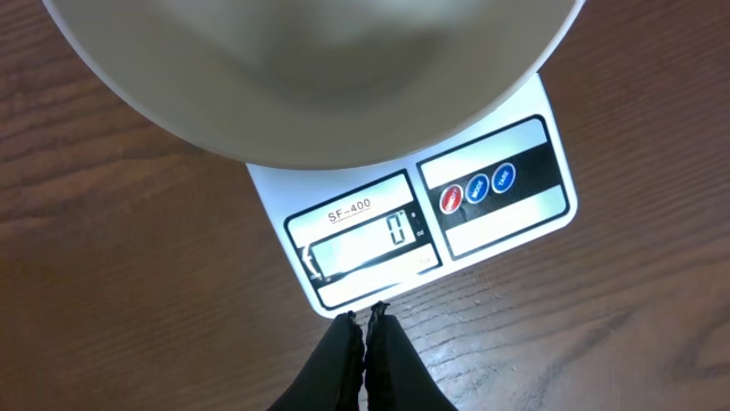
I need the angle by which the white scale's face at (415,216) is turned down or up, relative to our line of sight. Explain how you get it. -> Normal (right, down, forward): [0.03, 0.19, -0.98]
Result: 13 degrees down
